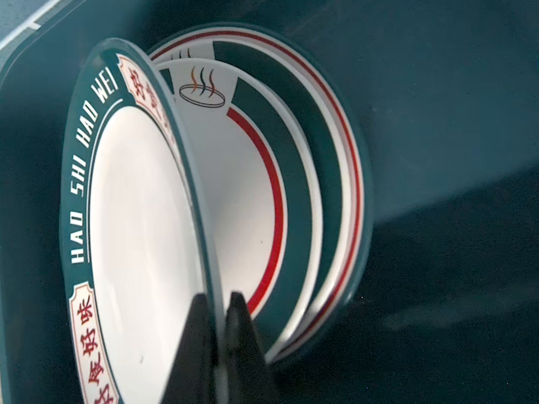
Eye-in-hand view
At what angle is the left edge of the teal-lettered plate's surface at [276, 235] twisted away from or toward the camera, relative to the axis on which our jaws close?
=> 33° away.
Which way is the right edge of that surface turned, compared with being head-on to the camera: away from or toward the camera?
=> Toward.
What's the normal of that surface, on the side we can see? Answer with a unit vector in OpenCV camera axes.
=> (-0.40, -0.01, -0.91)
